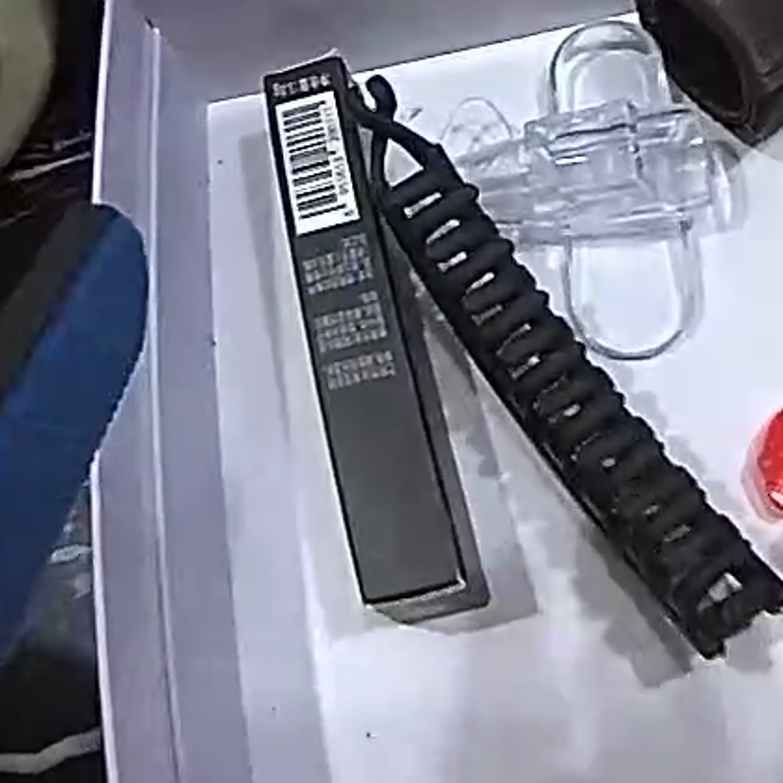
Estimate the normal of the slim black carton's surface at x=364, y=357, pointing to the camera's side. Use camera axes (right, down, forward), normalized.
[-0.23, -0.29, -0.93]
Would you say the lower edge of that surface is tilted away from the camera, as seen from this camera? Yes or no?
No
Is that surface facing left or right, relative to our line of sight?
Left
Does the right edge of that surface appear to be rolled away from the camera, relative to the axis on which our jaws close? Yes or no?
No
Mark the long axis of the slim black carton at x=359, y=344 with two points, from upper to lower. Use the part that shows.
x=295, y=63 and x=431, y=620
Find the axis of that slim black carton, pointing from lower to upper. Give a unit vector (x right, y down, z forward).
[-0.22, -0.91, 0.34]
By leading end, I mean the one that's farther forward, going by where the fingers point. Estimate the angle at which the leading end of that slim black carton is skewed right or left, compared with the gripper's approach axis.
17° left
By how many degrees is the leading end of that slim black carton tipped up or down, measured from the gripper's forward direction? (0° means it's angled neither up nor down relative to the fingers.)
31° up
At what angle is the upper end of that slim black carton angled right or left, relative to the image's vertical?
14° left
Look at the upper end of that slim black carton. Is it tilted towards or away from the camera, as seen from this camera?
Away
